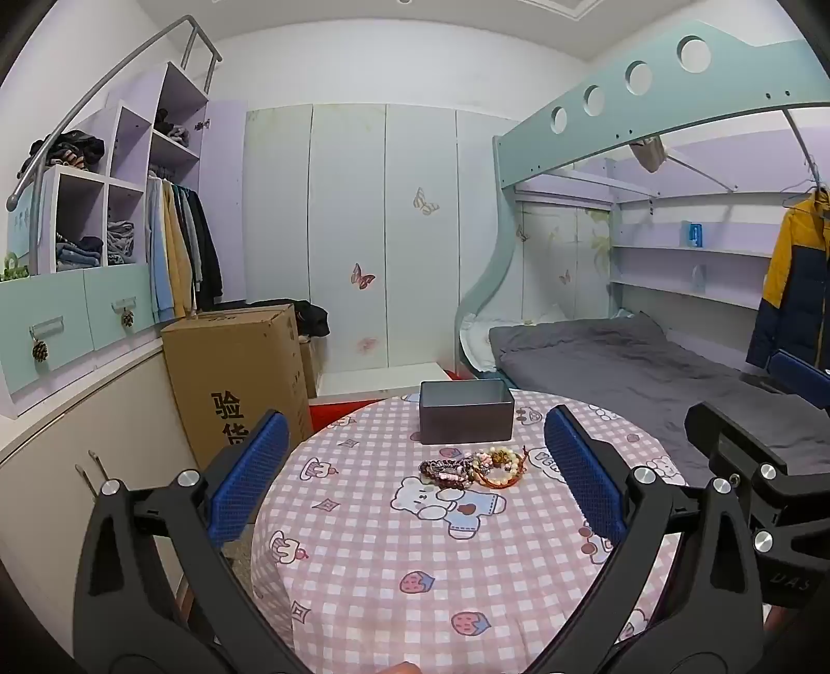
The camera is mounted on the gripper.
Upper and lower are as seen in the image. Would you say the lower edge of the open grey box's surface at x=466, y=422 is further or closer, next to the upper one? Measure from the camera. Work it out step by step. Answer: Normal (right, down, forward): [-0.05, 0.24, -0.97]
Result: Further
